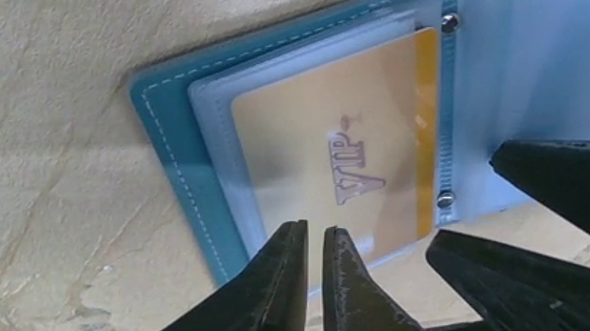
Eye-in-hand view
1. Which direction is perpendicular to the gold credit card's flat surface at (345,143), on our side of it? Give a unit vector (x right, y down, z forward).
(0.30, 0.63, -0.71)
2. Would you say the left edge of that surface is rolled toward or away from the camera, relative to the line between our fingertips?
Toward
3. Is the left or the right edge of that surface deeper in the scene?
Right
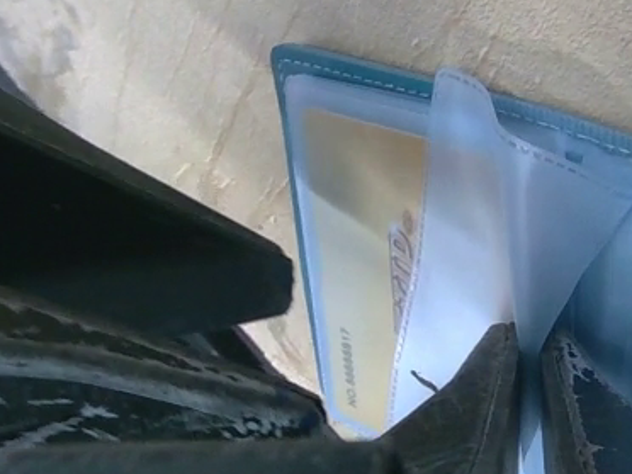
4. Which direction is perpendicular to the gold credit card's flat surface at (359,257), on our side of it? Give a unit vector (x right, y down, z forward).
(-0.72, 0.39, -0.58)
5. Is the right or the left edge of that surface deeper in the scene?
Left
